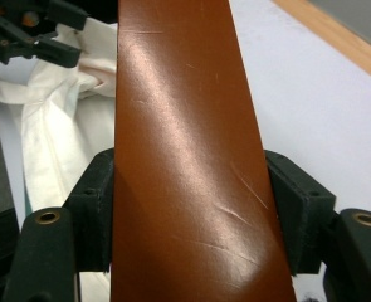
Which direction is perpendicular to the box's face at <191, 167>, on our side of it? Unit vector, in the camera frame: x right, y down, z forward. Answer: x=0.08, y=-0.43, z=-0.90
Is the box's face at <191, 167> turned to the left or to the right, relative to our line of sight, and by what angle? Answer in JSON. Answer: {"direction": "right", "degrees": 7}
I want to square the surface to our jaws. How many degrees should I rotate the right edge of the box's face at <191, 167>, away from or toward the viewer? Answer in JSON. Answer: {"turn": "none", "degrees": 0}
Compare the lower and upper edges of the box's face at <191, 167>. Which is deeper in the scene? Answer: upper
